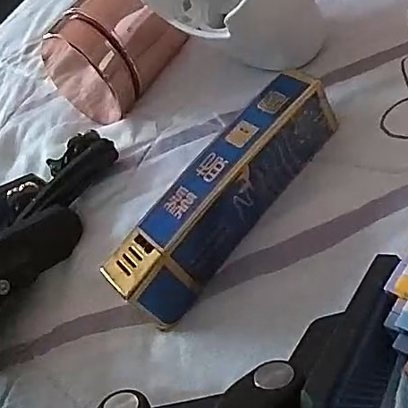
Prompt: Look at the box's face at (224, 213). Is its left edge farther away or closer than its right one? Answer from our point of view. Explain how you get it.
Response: Normal (right, down, forward): [0.52, 0.32, -0.79]
Result: Closer

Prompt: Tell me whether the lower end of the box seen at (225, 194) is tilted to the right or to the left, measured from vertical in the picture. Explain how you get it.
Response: Ends: lower (135, 308); upper (323, 85)
Result: Left

